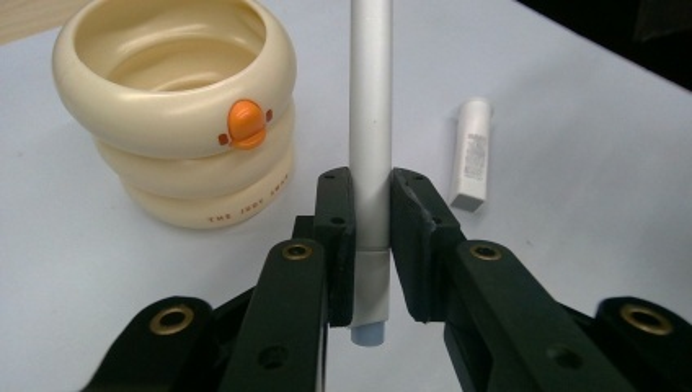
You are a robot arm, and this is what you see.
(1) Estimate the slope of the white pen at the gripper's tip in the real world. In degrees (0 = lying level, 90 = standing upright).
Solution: 38 degrees
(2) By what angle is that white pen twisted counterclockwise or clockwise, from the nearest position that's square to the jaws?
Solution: 0 degrees
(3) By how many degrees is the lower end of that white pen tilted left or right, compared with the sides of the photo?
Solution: left by 1 degree
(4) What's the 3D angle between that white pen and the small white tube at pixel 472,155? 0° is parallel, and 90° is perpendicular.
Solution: 40 degrees
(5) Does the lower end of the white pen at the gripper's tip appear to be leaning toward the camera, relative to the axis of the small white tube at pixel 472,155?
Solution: no
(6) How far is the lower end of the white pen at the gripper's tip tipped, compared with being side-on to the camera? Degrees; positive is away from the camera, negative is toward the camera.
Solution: 4
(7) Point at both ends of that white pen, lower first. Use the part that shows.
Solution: 369,345 and 373,0
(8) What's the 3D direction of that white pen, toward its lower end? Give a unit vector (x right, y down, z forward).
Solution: x=0.00, y=0.99, z=0.11
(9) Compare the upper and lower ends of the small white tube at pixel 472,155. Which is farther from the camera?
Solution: the upper end
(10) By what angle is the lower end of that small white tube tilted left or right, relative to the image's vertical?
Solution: left by 5 degrees
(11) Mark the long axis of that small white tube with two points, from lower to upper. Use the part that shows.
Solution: 466,211 and 477,97
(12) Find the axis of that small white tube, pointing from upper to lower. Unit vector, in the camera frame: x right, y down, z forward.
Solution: x=-0.25, y=0.83, z=-0.50
